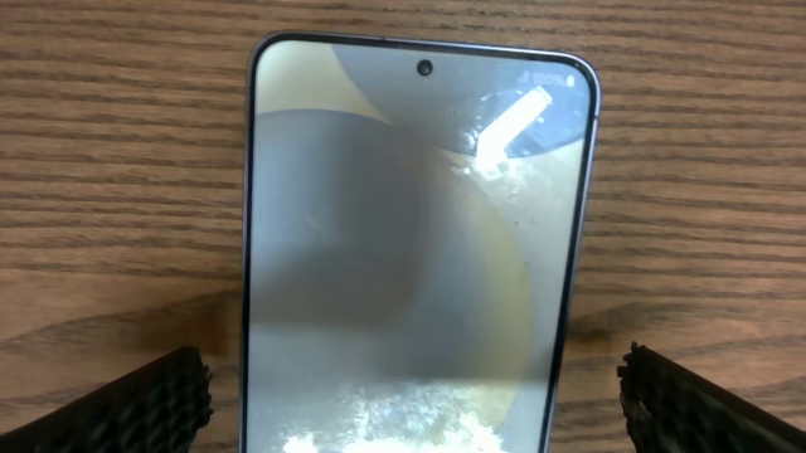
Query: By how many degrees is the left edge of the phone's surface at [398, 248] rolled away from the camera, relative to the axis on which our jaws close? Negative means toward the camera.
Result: -2
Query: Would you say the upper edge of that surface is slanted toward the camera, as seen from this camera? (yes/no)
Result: Yes.
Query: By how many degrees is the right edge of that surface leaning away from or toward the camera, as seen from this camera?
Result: Away from the camera by 1°.
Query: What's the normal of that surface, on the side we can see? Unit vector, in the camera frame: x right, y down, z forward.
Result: (0.03, 0.17, -0.99)
